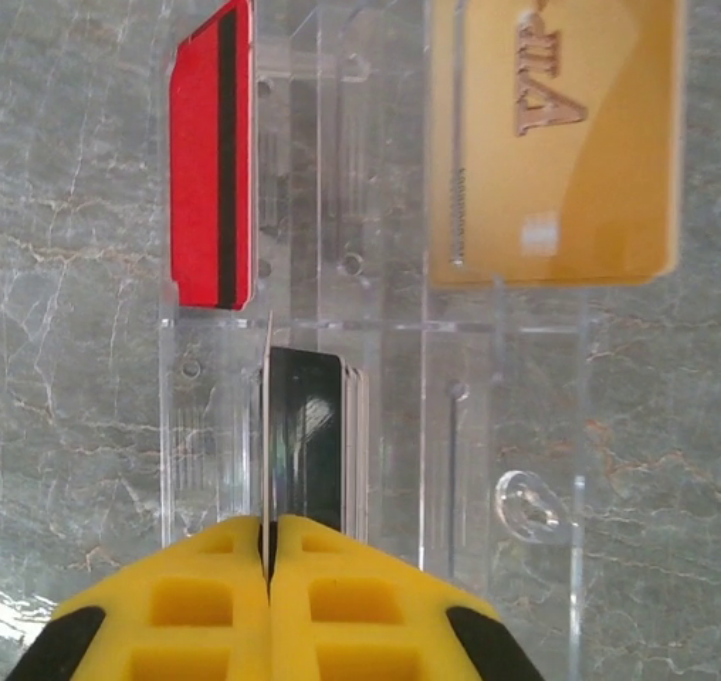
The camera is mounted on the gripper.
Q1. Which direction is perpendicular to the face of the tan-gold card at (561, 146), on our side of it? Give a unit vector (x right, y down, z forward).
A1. [-0.64, 0.10, -0.76]

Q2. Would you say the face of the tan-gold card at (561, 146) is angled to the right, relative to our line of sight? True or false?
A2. False.

